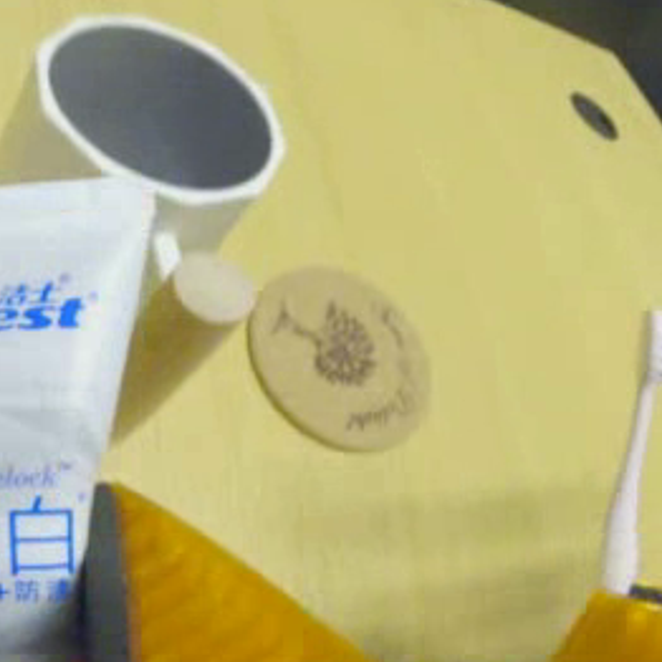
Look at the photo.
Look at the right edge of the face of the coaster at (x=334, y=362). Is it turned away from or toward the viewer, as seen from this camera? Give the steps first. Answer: Normal (right, down, forward): [0.57, -0.45, -0.69]
Result: Away.
